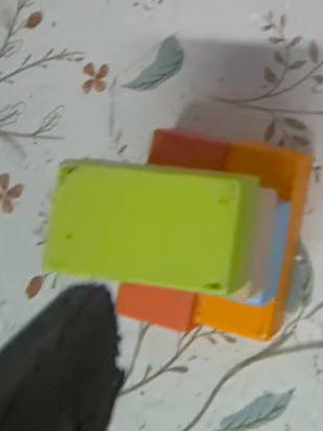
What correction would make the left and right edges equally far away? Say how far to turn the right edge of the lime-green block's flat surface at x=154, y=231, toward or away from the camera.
Turn it away from the camera by 29 deg.
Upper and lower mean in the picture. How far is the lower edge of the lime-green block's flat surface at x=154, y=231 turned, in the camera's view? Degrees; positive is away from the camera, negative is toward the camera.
7
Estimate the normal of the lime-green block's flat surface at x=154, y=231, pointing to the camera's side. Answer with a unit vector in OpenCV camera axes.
[-0.48, 0.10, -0.87]
